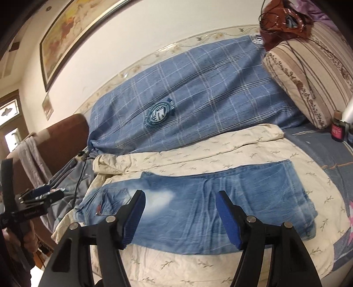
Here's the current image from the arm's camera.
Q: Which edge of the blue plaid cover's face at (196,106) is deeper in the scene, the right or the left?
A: left
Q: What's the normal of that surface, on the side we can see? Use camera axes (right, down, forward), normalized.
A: (-0.37, 0.02, -0.93)
